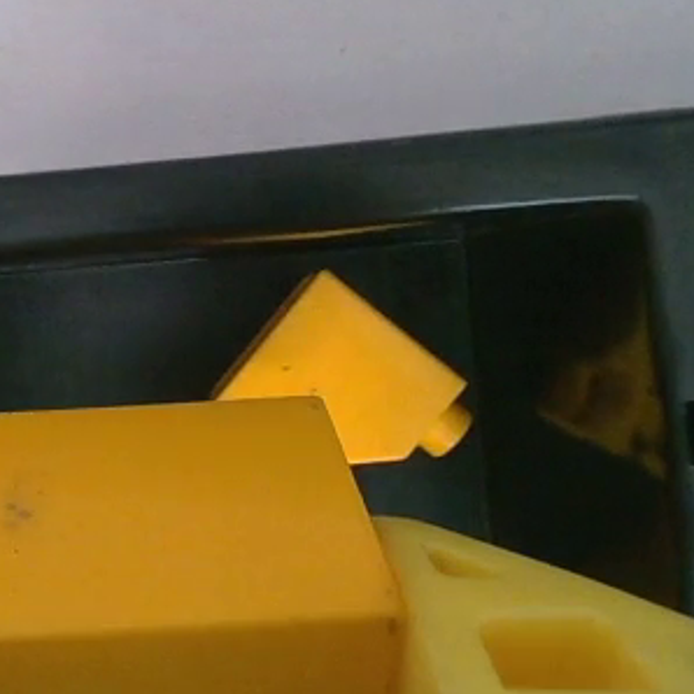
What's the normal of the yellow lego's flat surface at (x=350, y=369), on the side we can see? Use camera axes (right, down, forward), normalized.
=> (0.15, 0.10, -0.98)
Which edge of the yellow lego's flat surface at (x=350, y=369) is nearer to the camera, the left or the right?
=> left
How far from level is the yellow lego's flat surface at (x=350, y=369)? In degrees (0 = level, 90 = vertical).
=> 3 degrees
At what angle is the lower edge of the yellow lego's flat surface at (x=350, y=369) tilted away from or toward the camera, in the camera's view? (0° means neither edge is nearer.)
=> away by 7 degrees
